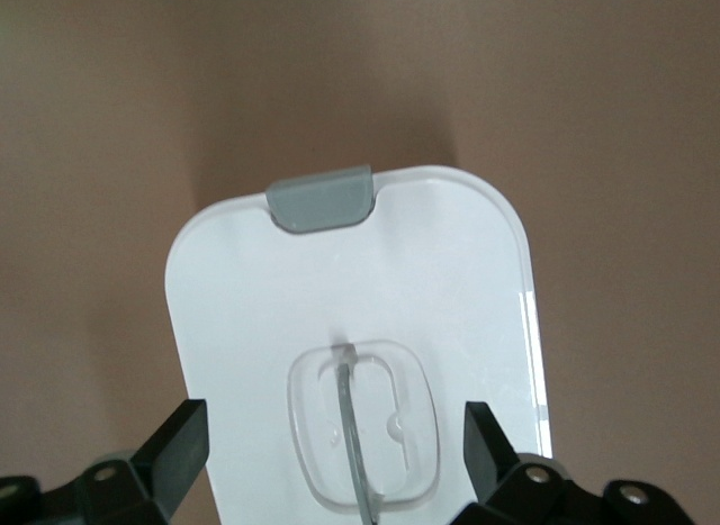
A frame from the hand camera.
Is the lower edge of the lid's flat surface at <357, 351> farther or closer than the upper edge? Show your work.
Normal (right, down, forward): (-0.09, 0.23, -0.97)
Result: Farther.
